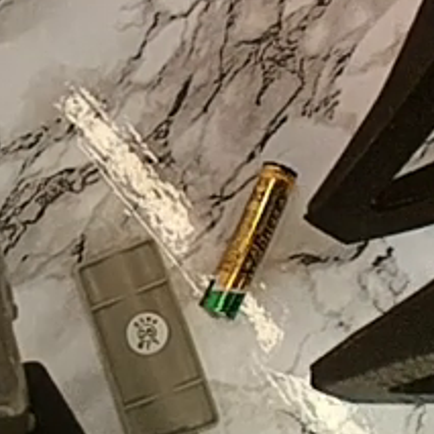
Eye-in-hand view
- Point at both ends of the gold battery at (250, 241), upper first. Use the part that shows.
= (283, 166) and (214, 315)
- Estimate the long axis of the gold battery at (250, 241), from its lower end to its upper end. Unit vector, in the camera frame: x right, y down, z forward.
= [0.42, -0.90, 0.13]
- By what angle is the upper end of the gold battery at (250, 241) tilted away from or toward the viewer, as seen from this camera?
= Away by 7°.
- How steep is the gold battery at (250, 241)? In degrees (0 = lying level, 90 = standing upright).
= 2°.
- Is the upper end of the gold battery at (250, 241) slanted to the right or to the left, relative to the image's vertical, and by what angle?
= Right by 25°.
